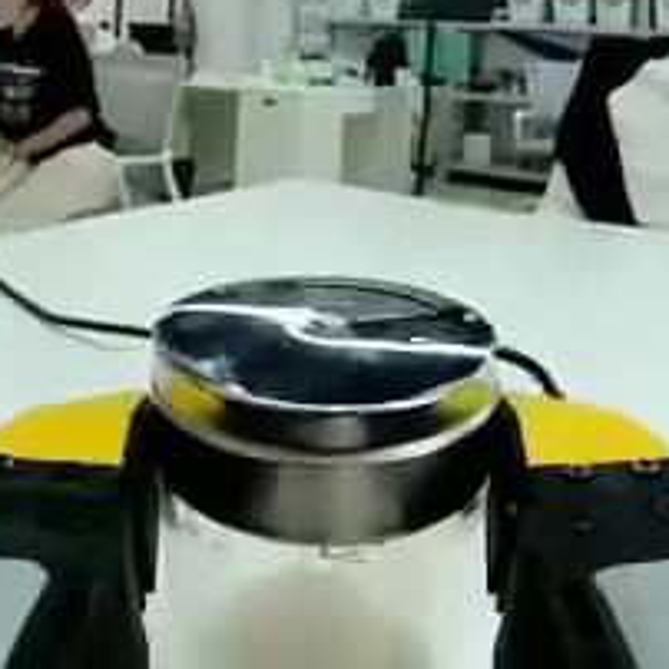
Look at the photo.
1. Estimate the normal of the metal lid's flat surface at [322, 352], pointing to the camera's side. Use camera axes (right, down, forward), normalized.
x=0.04, y=-0.89, z=-0.45
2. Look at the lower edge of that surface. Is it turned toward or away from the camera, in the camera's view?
Toward.
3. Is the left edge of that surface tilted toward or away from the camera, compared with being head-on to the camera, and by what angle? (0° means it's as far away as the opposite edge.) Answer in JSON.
{"direction": "toward", "degrees": 4}
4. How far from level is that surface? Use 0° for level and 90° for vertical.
4 degrees.
